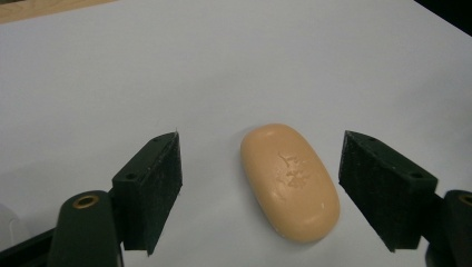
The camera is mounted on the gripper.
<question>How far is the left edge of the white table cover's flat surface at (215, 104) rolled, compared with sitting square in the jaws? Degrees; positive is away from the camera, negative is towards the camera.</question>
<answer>-5</answer>
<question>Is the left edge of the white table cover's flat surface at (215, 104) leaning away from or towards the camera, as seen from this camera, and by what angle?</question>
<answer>1 degree towards</answer>
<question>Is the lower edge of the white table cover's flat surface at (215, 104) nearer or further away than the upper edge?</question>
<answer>nearer</answer>
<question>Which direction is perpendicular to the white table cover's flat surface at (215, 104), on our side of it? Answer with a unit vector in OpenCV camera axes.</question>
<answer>x=0.08, y=-0.51, z=-0.85</answer>
